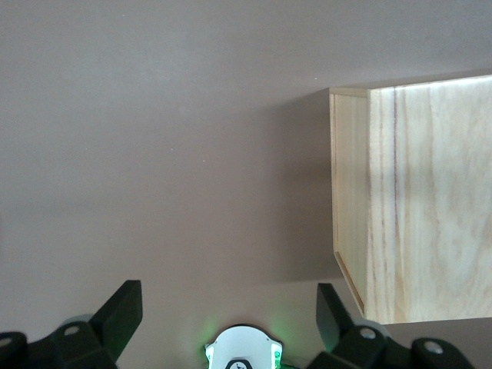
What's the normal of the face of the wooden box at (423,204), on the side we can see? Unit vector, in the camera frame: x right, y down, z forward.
[-0.03, 0.32, -0.95]
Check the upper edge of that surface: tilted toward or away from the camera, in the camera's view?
toward
